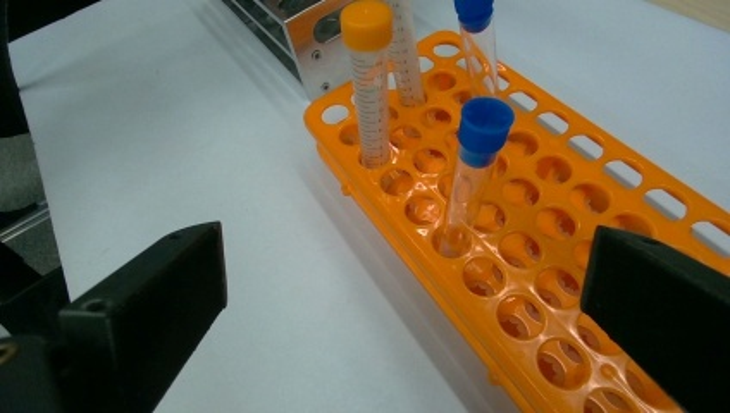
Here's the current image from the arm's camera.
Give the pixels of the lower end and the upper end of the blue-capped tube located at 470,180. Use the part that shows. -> 448,257 and 494,98
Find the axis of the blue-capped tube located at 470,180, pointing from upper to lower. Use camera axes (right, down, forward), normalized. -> [0.07, 0.52, 0.85]
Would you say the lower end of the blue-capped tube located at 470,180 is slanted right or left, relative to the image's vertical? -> Left.
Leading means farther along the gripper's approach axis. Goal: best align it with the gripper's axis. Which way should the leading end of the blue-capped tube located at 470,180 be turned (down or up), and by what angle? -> Turn it 49° up.
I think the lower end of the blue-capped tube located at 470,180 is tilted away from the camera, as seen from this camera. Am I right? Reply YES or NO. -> YES
